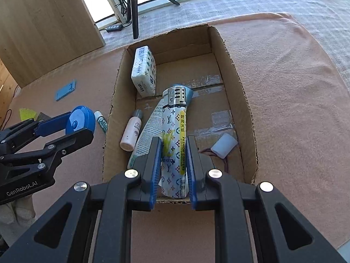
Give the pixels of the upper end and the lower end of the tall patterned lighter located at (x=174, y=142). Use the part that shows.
(x=174, y=85) and (x=173, y=197)
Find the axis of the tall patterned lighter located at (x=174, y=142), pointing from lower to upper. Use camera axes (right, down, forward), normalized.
x=0.01, y=-1.00, z=0.08
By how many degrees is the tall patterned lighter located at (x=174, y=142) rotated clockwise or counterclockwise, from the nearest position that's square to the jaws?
CW by 1°.
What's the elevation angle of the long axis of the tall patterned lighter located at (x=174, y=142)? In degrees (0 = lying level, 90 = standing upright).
18°.
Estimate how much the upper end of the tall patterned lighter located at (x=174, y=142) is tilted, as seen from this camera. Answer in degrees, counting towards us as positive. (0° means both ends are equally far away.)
-1
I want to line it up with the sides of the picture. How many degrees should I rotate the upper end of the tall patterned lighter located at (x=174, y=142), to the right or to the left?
Turn it left by 1°.
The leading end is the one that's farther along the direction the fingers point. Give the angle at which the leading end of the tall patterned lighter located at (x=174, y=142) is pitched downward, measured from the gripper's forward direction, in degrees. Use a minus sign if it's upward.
-59
